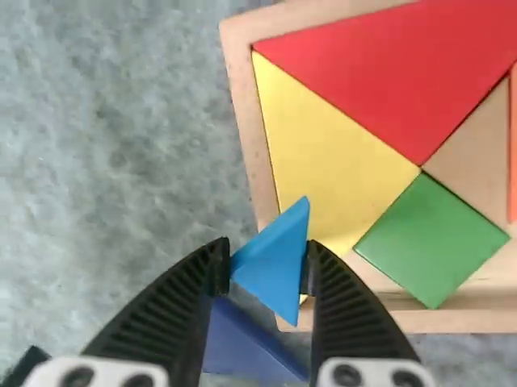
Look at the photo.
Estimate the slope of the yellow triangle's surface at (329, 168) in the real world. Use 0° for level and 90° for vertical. 3°
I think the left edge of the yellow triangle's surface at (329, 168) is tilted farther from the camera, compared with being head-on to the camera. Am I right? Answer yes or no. Yes
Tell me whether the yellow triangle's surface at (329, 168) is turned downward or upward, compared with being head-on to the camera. Down
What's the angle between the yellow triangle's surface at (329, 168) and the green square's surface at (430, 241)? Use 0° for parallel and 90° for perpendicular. 0°
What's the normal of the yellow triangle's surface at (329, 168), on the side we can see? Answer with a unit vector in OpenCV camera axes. [-0.34, 0.27, -0.90]
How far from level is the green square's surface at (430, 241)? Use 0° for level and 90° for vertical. 3°
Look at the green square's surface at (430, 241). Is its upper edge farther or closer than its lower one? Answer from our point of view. Closer
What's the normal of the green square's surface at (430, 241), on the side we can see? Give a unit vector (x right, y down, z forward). [-0.35, 0.27, -0.90]
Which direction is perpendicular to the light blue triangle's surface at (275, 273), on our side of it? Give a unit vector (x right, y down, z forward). [0.02, 0.29, -0.96]
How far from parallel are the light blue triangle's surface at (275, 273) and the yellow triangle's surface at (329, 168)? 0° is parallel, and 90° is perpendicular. 21°
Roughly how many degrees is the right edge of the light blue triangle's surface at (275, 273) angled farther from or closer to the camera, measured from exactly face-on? 4° farther
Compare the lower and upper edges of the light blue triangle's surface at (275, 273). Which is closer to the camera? Upper
